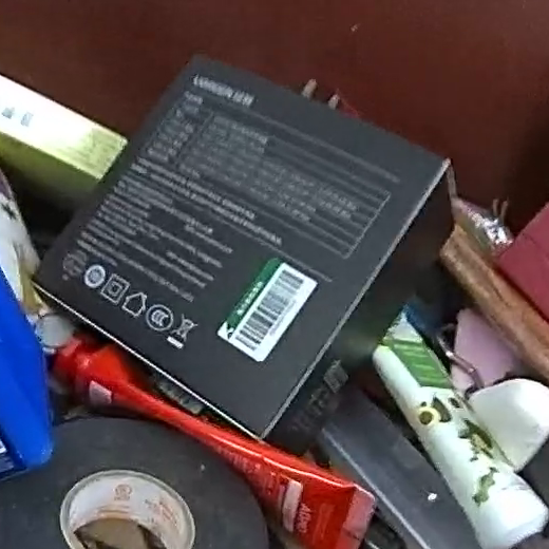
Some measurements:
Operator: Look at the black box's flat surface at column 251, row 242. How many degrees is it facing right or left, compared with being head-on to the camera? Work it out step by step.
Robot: Normal (right, down, forward): x=-0.25, y=-0.38, z=-0.89
Result: 18 deg left
